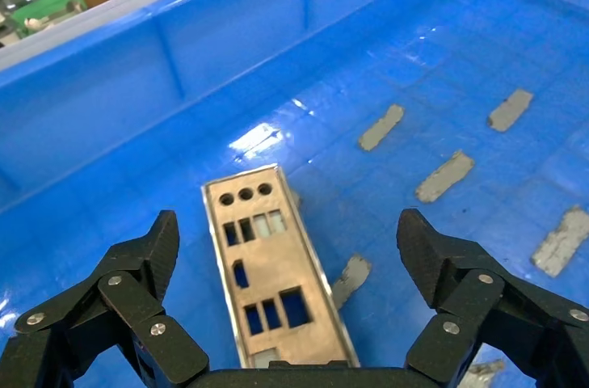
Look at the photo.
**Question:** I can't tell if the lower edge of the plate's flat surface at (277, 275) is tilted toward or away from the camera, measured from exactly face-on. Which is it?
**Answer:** toward the camera

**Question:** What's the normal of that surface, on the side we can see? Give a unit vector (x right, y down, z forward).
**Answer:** [-0.01, -0.54, -0.84]

